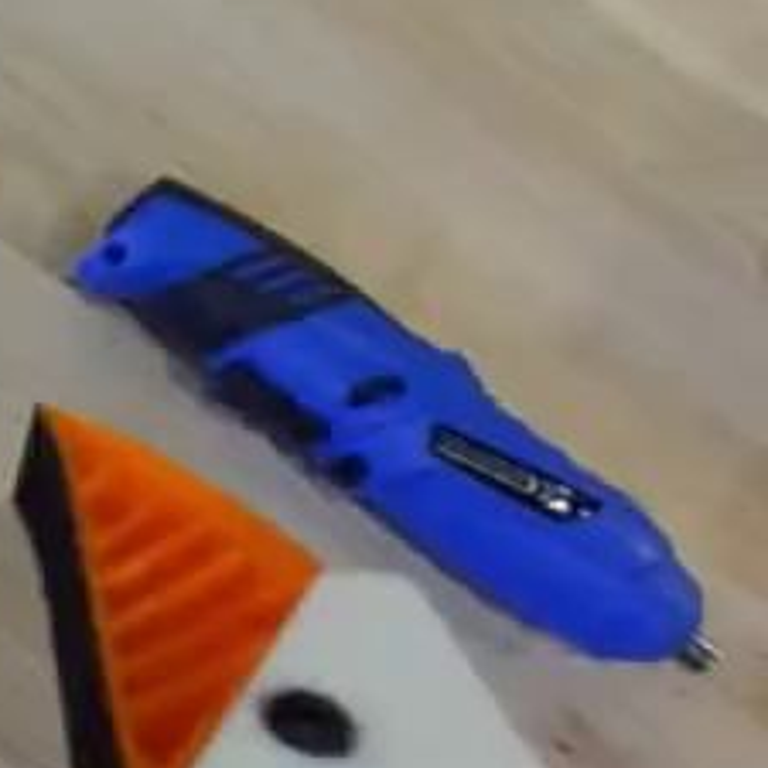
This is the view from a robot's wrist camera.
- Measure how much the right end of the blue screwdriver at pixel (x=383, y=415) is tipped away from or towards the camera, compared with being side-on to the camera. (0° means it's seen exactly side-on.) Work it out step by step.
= Ends: right (x=702, y=672); left (x=122, y=205)
Axis, left to right (right, down, forward): (0.72, 0.66, 0.21)
Result: away by 14°
